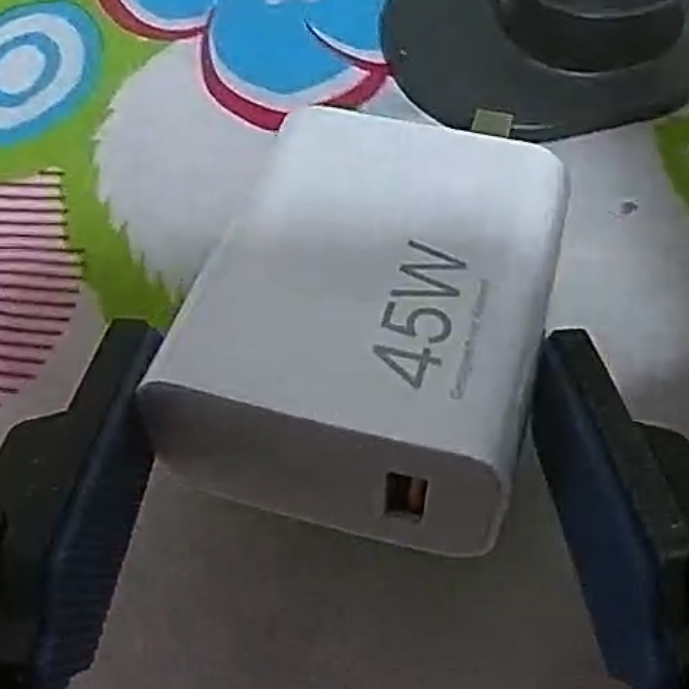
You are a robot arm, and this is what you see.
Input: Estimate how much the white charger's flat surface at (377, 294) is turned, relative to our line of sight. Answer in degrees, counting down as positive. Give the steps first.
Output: Normal (right, down, forward): [0.02, -0.52, -0.85]
Result: -35
